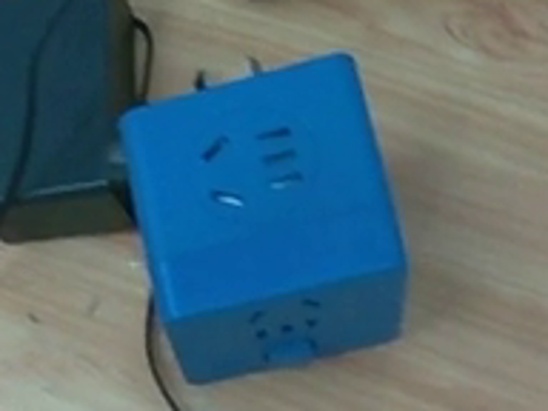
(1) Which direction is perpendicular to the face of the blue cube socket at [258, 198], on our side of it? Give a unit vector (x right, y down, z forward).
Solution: [-0.05, -0.38, -0.92]
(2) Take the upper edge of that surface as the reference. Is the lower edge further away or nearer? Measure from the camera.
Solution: nearer
